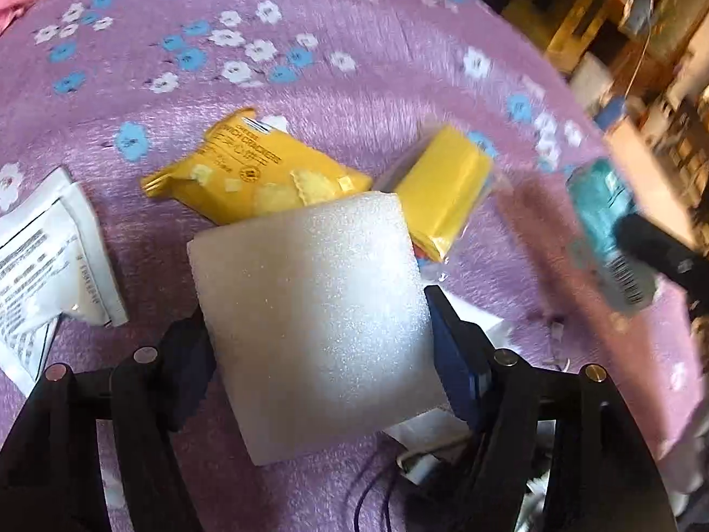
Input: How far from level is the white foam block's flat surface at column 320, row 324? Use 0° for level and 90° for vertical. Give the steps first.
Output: Normal (right, down, forward): x=0.22, y=-0.06, z=-0.97
Up: x=0.27, y=-0.33, z=-0.90
Result: 17 deg
